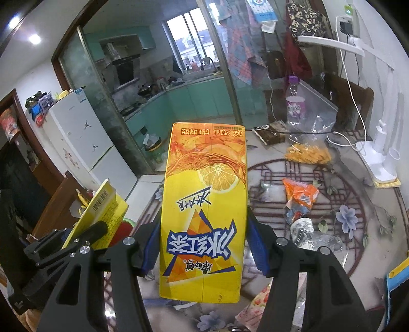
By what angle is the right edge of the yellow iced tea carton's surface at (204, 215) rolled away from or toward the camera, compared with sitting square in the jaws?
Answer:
toward by 1 degree
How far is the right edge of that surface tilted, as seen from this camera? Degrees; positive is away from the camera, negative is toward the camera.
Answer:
0
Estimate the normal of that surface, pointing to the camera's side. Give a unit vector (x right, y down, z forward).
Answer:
x=-0.01, y=-0.28, z=-0.96
